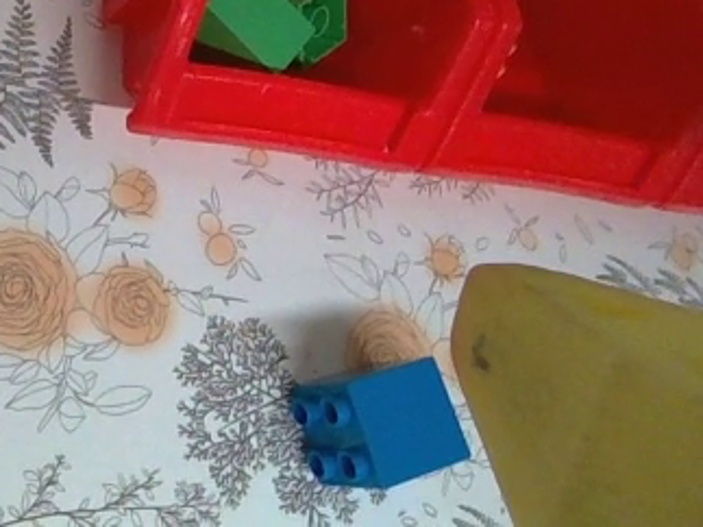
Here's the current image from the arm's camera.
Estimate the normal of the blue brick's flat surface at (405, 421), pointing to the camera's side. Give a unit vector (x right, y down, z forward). x=0.61, y=-0.19, z=-0.77
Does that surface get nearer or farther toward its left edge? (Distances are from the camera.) nearer
